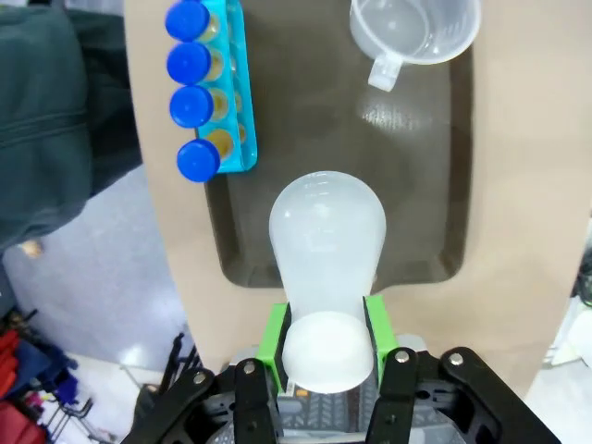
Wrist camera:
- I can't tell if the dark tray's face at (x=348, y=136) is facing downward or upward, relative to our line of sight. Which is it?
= down
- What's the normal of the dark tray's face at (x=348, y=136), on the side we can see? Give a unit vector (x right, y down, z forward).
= x=-0.11, y=0.39, z=-0.91
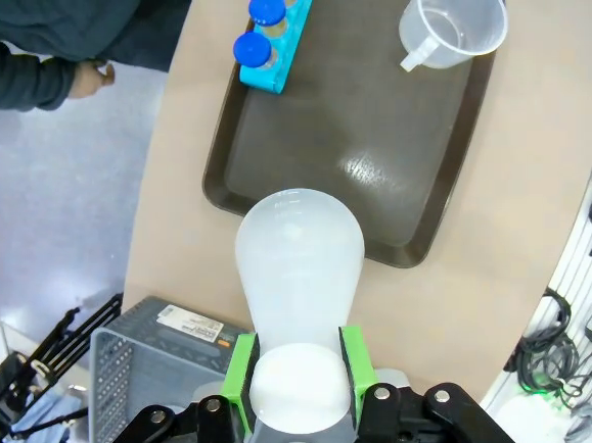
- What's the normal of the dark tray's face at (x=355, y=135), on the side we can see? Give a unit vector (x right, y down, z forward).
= x=-0.07, y=0.23, z=-0.97
